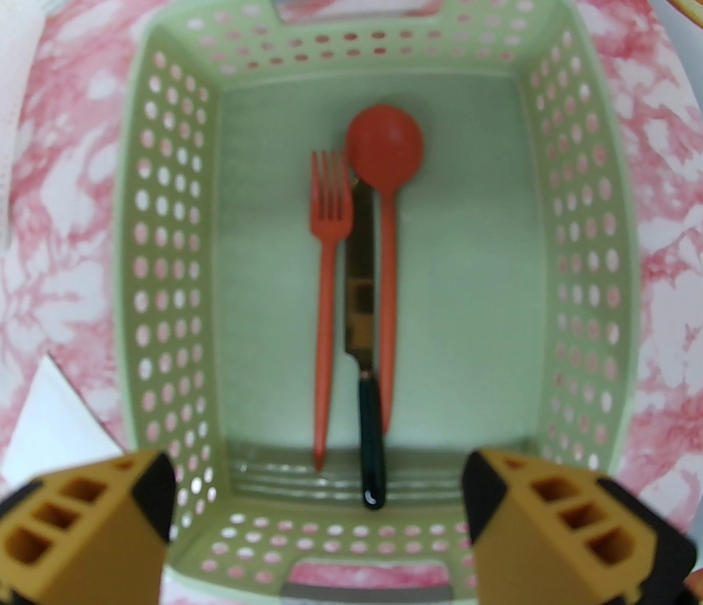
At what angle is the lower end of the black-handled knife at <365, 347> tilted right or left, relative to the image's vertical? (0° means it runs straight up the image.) 3° right.
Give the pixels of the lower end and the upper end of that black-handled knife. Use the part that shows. <372, 509> and <352, 181>
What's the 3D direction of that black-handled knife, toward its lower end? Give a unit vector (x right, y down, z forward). x=0.07, y=1.00, z=-0.02
